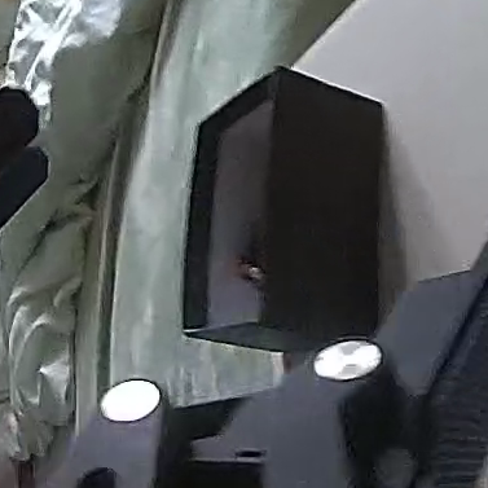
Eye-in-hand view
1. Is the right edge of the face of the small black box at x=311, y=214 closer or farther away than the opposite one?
farther away
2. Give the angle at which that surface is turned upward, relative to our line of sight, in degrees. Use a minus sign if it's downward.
12
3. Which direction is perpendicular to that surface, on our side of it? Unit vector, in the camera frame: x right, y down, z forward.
(0.40, -0.15, -0.90)
